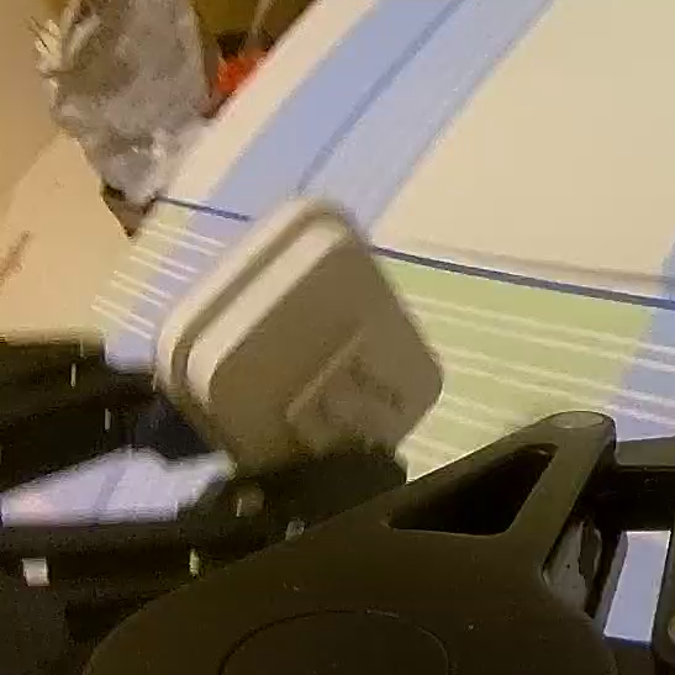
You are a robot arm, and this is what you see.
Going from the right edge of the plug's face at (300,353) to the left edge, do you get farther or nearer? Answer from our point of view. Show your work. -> Normal (right, down, forward): [0.48, 0.17, -0.86]
Result: nearer
